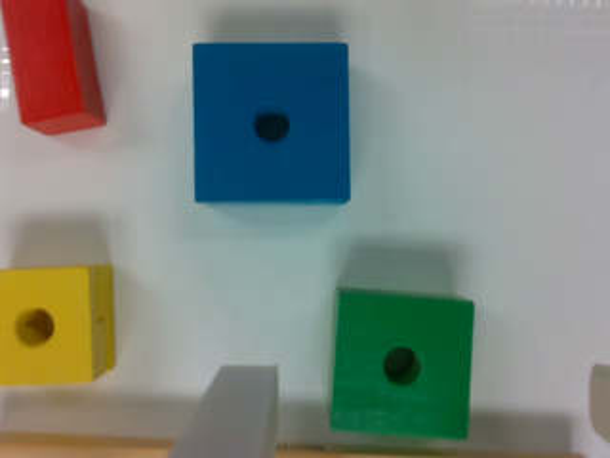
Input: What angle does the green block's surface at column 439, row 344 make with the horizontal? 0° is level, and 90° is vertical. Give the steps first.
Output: Normal (right, down, forward): x=-0.01, y=-0.04, z=-1.00
Up: x=0.01, y=-0.02, z=-1.00
Result: 2 deg.
